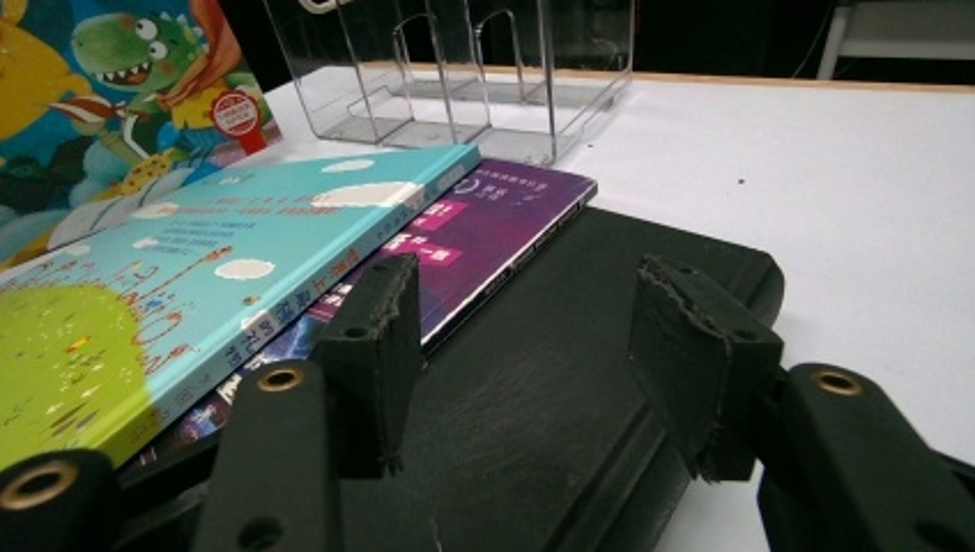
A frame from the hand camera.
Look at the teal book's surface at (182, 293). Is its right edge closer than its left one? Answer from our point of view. yes
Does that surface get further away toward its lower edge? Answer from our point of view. no
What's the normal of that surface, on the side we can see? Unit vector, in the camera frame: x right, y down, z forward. [-0.27, -0.80, -0.54]
